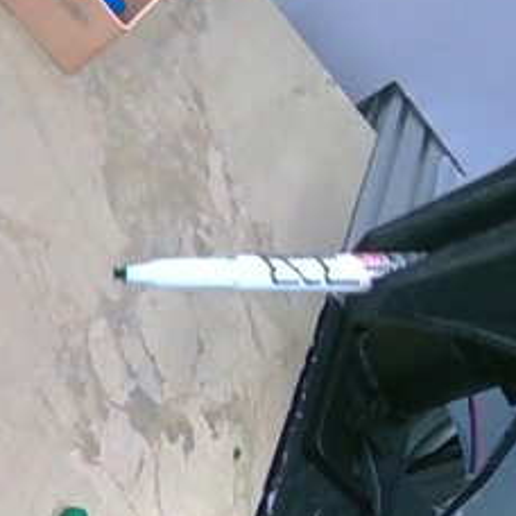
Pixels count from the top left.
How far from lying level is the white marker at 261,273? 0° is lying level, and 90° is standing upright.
33 deg.
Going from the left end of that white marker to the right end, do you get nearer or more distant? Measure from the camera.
More distant.
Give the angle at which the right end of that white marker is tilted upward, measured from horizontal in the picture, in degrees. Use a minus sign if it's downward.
0
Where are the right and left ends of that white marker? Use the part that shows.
420,273 and 116,273
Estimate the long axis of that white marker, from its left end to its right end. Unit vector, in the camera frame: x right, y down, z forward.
x=0.94, y=0.02, z=0.35
